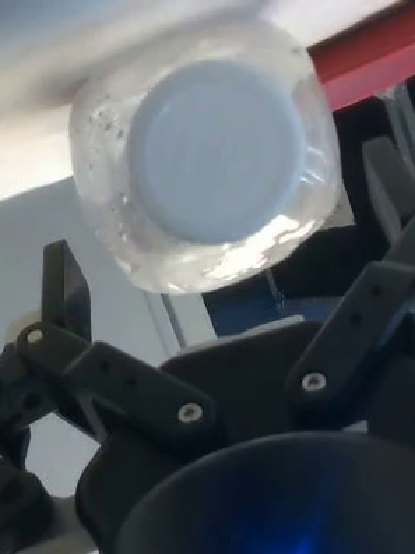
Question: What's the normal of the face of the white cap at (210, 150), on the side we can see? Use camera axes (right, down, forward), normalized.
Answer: (0.06, 0.20, -0.98)

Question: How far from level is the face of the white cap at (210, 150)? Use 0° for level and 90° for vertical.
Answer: 84°

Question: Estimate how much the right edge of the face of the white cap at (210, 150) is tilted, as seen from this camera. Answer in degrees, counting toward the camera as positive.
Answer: -4

